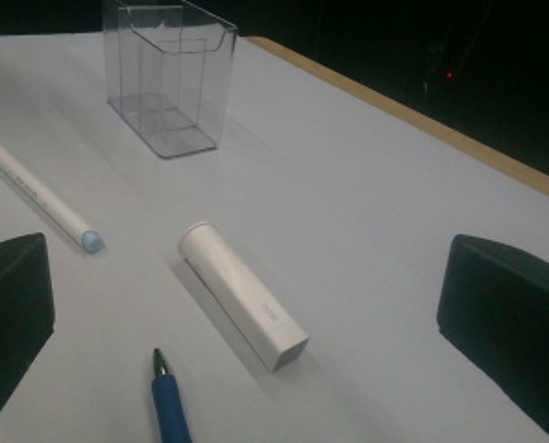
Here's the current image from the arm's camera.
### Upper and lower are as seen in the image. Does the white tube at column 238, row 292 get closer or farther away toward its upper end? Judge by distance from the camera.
Farther away

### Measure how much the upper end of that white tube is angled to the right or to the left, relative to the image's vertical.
38 degrees to the left

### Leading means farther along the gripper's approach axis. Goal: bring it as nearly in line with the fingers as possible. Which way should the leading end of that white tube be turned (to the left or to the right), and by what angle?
Turn it 35 degrees to the right

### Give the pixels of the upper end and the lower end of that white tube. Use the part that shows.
column 188, row 229 and column 292, row 360

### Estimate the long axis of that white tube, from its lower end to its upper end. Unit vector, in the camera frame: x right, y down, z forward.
[-0.62, -0.63, 0.47]

